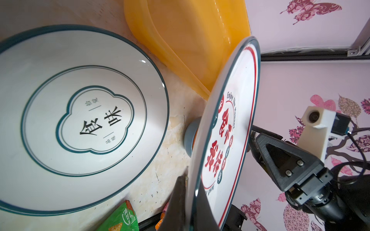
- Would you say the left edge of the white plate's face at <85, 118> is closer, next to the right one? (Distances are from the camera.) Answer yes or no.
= Yes.
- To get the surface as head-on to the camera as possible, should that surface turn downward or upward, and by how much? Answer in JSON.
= {"turn": "up", "degrees": 13}
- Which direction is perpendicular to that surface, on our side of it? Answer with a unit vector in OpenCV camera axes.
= [0.77, 0.20, -0.60]
